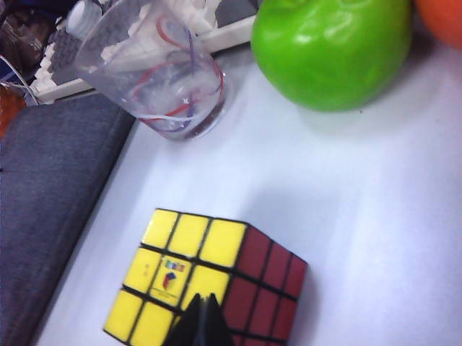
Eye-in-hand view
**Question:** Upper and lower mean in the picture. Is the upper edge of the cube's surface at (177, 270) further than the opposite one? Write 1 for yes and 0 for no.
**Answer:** 1

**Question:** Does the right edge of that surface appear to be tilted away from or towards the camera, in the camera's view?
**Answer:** Towards

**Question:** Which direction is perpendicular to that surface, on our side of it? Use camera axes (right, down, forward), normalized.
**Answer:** (-0.54, -0.45, -0.71)

